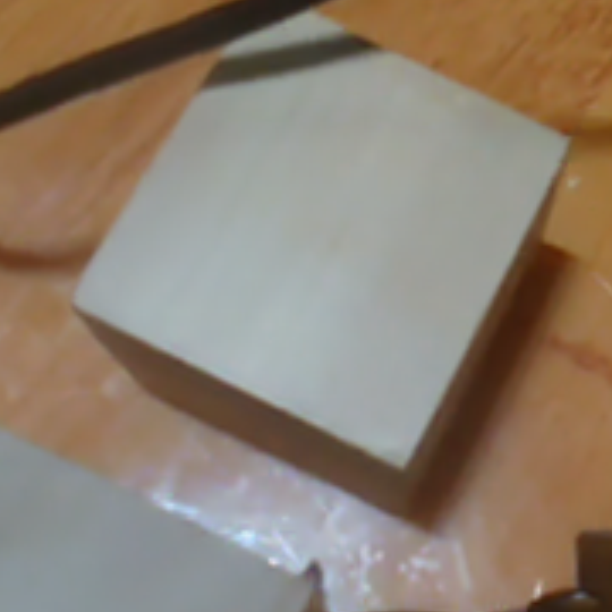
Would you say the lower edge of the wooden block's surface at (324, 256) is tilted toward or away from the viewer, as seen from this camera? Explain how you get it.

Normal (right, down, forward): [-0.06, -0.23, -0.97]
Result: toward

